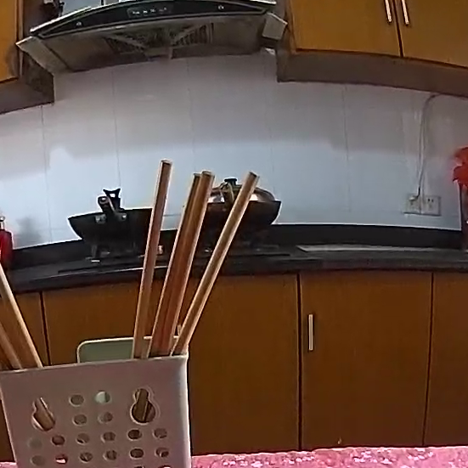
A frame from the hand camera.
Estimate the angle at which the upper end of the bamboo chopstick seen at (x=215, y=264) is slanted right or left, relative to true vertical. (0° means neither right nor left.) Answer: right by 25 degrees
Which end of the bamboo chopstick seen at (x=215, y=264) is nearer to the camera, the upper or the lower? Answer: upper
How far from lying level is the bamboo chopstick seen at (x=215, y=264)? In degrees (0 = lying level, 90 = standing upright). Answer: 64 degrees
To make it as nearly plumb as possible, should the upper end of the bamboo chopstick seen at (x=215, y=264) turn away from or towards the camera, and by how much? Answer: turn it away from the camera by 8 degrees
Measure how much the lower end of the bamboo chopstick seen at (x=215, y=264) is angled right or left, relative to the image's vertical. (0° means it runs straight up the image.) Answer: left by 23 degrees
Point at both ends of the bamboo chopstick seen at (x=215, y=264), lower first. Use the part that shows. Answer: (x=177, y=356) and (x=254, y=173)
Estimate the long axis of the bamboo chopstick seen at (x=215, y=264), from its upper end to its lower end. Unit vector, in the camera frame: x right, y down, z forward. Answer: (-0.39, 0.91, 0.12)
